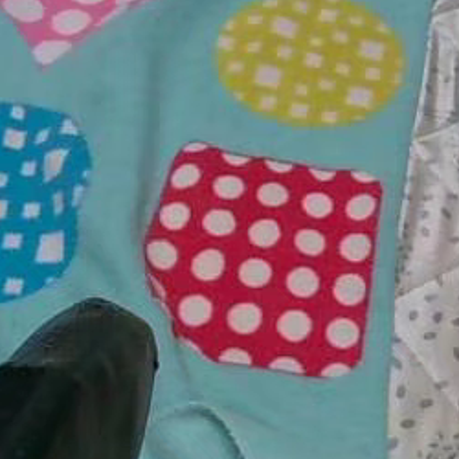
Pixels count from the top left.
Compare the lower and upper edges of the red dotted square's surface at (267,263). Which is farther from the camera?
Upper.
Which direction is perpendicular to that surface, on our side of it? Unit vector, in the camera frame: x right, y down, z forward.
x=0.03, y=-0.56, z=-0.83
